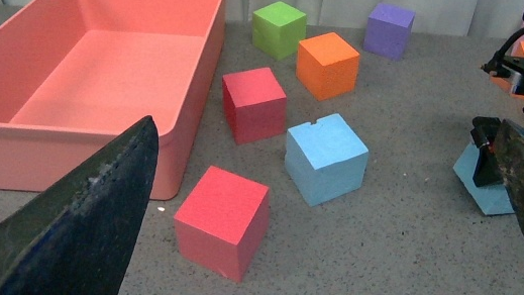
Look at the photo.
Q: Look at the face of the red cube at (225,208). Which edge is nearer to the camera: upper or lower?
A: the lower edge
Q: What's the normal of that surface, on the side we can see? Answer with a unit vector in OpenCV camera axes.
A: x=0.01, y=-0.67, z=-0.74
